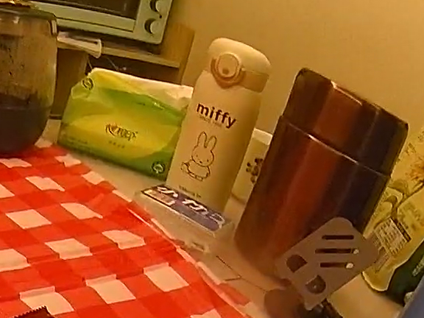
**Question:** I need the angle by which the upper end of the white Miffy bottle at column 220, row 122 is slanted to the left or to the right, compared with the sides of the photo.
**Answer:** 15° right

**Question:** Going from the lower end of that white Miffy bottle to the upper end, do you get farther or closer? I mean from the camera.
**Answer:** Closer

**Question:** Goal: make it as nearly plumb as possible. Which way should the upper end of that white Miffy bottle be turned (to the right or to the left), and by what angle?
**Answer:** Turn it 3° right

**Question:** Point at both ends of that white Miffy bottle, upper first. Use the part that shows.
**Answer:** column 241, row 43 and column 197, row 202

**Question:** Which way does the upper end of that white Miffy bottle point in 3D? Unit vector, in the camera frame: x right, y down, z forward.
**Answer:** [0.30, -0.92, -0.25]

